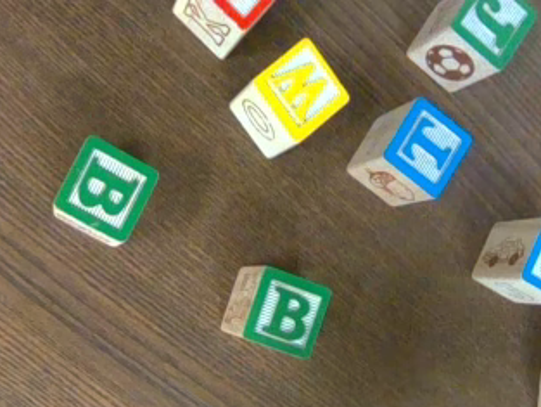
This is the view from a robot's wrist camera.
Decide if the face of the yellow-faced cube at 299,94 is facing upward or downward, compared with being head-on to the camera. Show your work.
Normal (right, down, forward): (0.33, -0.09, -0.94)
Result: Upward.
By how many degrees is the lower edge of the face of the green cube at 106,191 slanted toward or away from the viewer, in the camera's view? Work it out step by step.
Normal (right, down, forward): (0.33, -0.08, -0.94)
Result: Toward the viewer by 6°.
